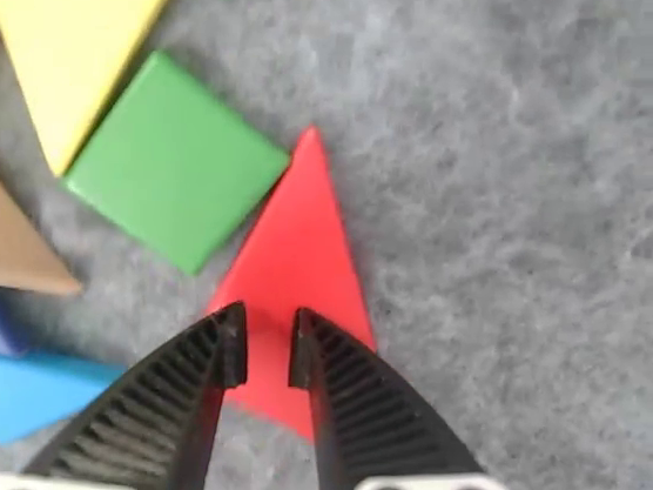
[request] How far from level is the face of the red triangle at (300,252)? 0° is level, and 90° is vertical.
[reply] 2°
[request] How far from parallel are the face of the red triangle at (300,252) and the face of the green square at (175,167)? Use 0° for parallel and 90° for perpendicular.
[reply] 1°
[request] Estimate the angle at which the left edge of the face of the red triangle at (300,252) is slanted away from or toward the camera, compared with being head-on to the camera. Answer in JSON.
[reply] {"direction": "toward", "degrees": 4}
